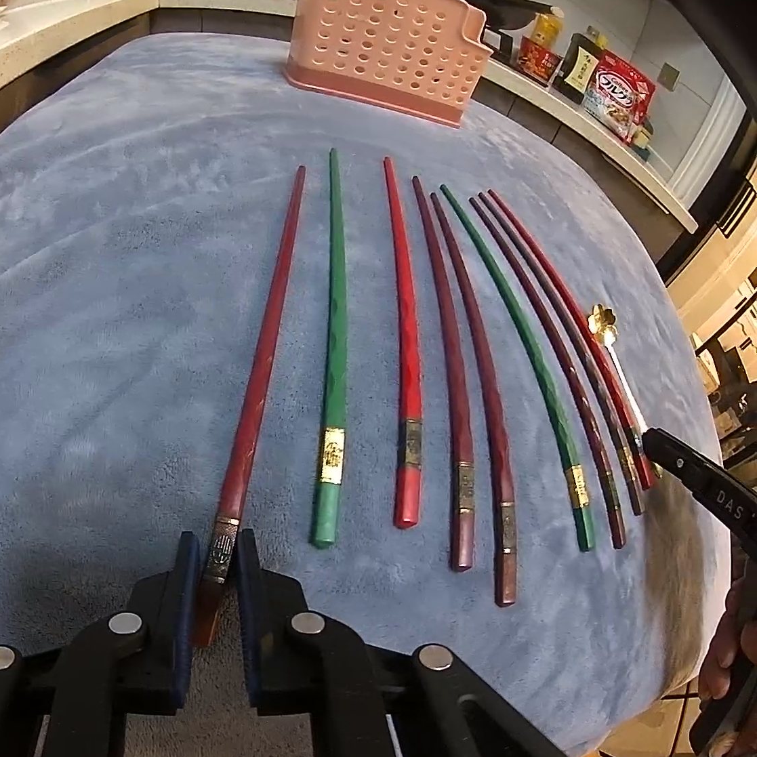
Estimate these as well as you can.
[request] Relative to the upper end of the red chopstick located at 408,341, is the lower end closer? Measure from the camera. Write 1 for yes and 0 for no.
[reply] 1
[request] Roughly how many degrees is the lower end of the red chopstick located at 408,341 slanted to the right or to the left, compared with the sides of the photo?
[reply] To the right by 3°
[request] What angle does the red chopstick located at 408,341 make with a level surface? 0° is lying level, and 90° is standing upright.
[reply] 1°
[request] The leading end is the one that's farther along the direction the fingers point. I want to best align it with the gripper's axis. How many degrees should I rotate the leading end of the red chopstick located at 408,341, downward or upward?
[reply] Turn it downward by 51°
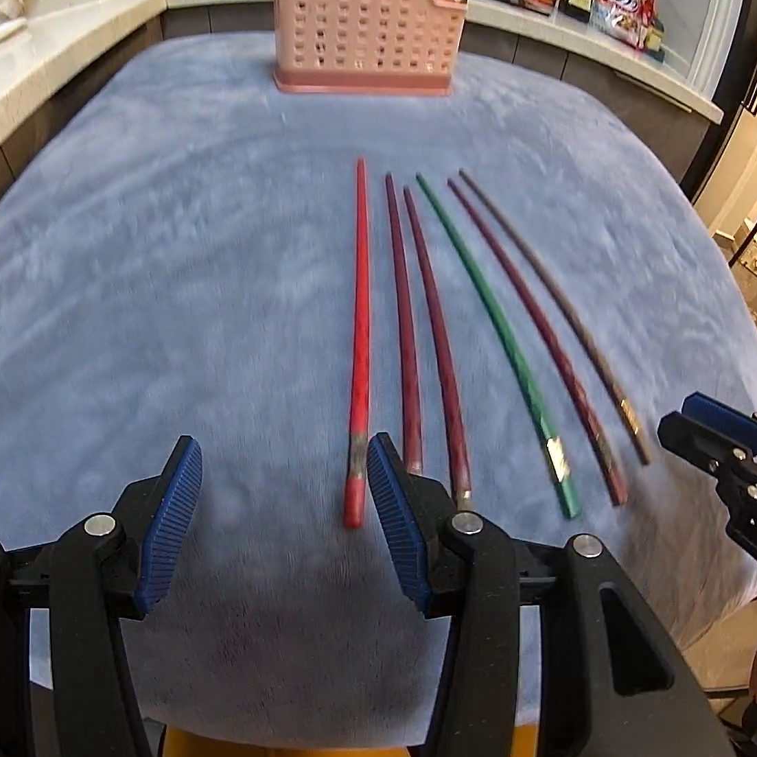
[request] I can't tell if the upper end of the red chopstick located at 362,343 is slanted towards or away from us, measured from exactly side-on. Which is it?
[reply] Away from us
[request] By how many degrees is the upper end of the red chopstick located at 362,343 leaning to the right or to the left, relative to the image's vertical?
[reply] To the right by 1°
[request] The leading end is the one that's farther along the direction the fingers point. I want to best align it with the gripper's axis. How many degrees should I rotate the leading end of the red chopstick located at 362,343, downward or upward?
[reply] Turn it downward by 41°
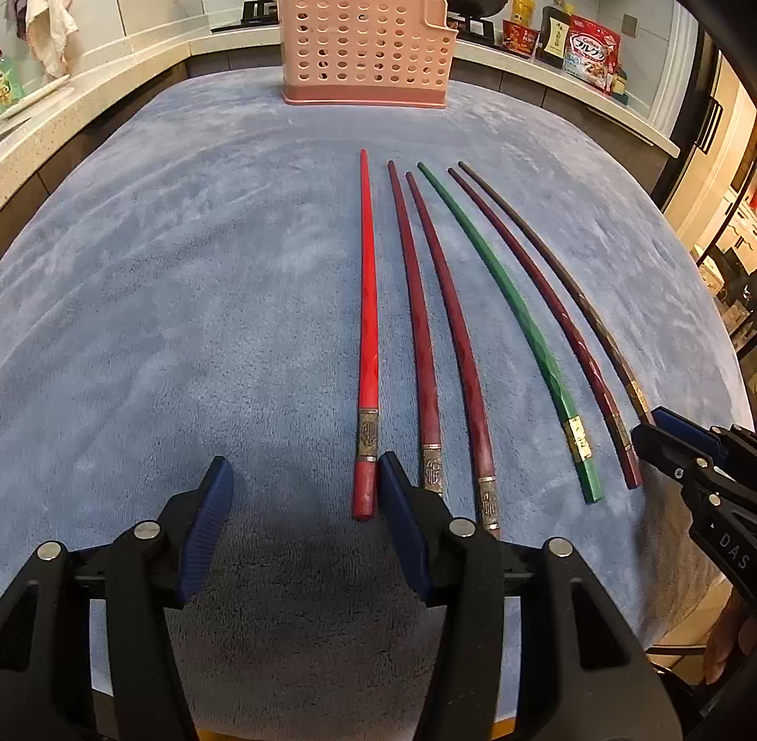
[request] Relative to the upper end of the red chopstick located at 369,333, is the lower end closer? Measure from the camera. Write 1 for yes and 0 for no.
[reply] 1
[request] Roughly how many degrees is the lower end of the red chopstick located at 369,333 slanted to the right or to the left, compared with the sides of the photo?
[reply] 0°
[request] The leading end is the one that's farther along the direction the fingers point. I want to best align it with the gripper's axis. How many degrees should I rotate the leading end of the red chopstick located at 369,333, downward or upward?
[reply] Turn it downward by 47°
